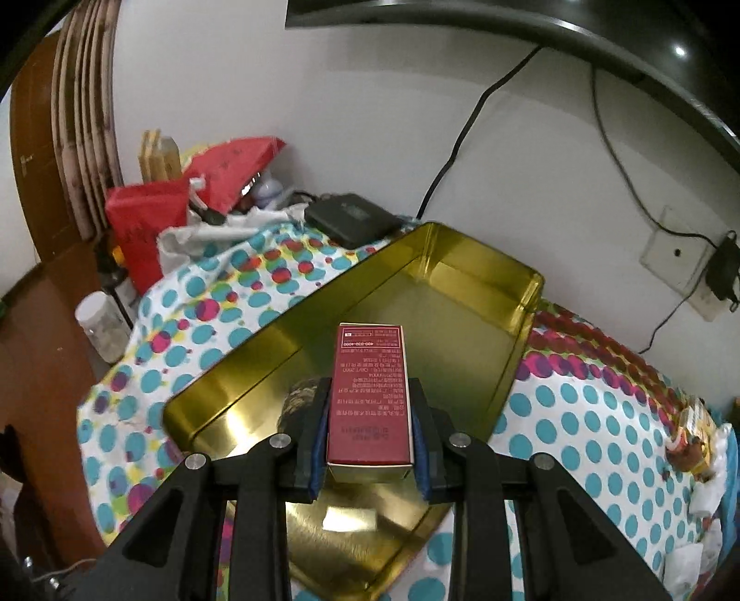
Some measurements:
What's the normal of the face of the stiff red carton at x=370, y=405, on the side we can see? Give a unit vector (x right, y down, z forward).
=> (-0.05, -0.74, -0.67)
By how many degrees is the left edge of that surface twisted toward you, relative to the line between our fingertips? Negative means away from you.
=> -3
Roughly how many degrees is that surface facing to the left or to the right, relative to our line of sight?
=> Left by 3 degrees.
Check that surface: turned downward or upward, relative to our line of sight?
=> Up.
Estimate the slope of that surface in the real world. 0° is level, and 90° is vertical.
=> 9 degrees.
